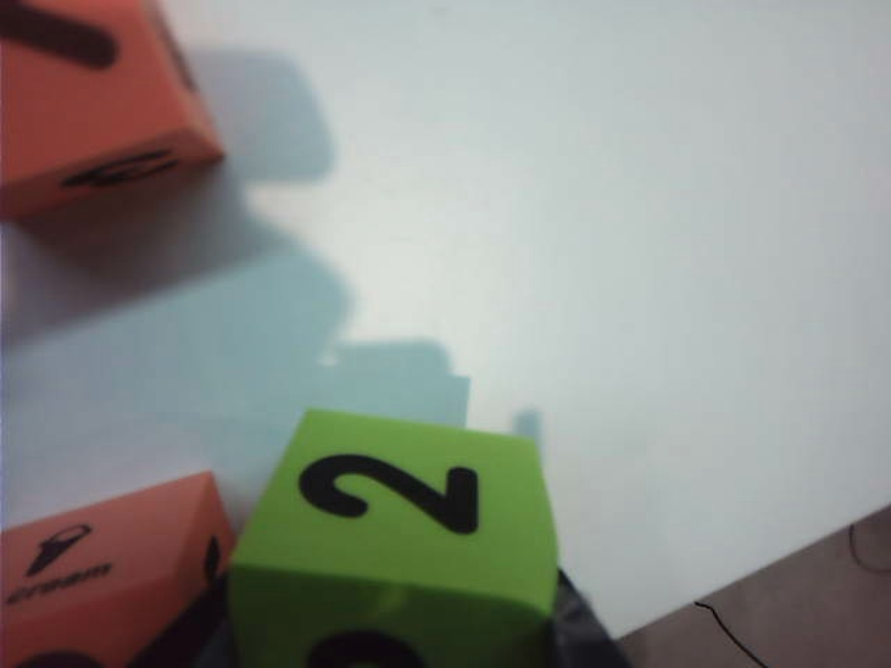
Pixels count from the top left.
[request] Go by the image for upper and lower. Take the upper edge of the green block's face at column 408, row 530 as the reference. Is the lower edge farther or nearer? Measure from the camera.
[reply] Nearer
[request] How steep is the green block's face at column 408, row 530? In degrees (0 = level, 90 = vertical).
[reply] 80 degrees
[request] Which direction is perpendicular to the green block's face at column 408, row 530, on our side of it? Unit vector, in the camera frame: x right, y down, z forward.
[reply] x=0.17, y=-0.94, z=-0.30
